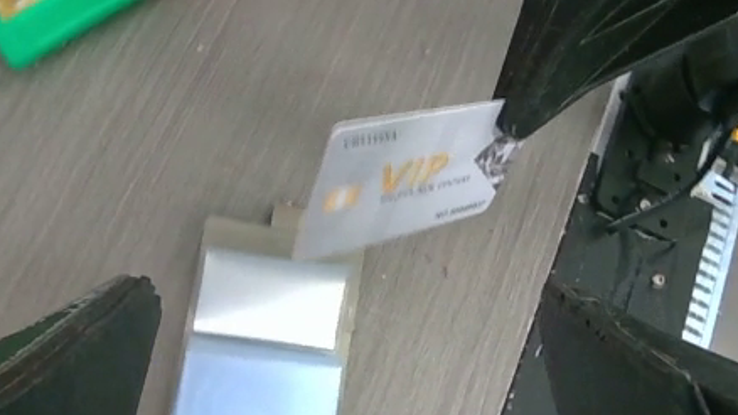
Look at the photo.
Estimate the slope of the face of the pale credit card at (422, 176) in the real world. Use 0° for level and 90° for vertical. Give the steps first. Normal (right, down, forward): (0.55, 0.57, -0.61)
Up: (0.19, -0.26, -0.95)
Result: 58°
